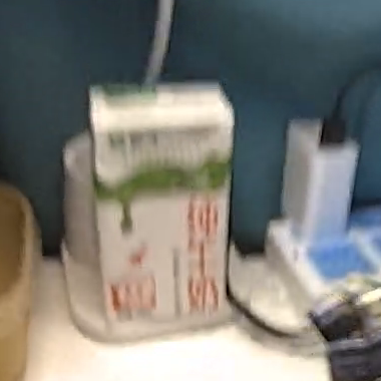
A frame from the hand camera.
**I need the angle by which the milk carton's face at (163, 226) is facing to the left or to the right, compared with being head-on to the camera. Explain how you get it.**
Normal (right, down, forward): x=0.17, y=0.45, z=-0.88
Result: 9 deg to the right.

